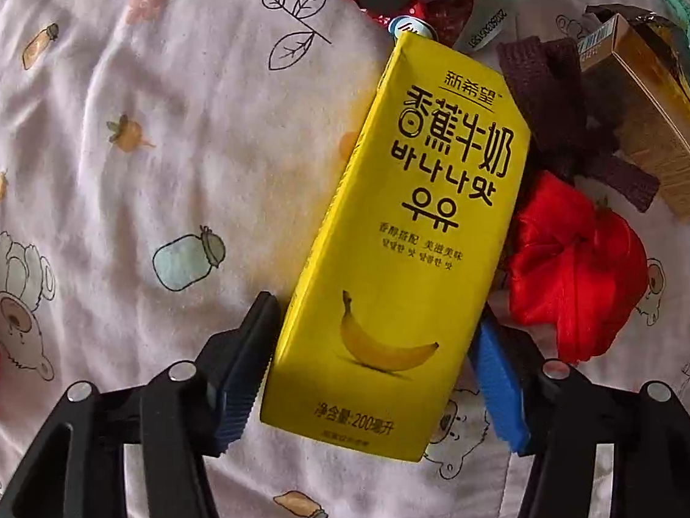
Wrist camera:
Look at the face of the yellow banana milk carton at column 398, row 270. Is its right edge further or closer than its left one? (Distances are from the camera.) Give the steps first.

Normal (right, down, forward): (0.08, -0.03, -1.00)
Result: further

